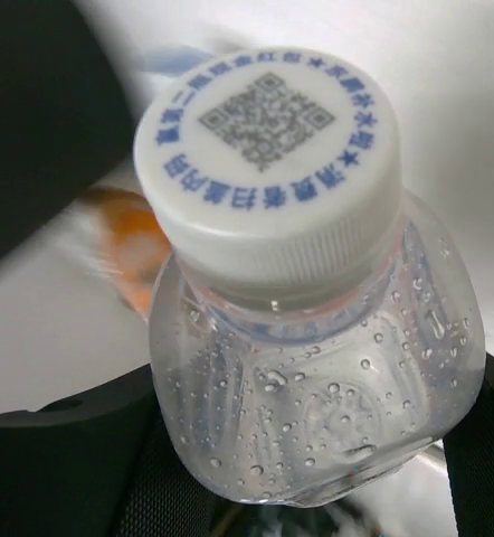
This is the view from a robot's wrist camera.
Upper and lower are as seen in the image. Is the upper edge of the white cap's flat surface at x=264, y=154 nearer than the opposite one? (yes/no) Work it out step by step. Normal (right, down, forward): (-0.24, -0.47, -0.85)
Result: no
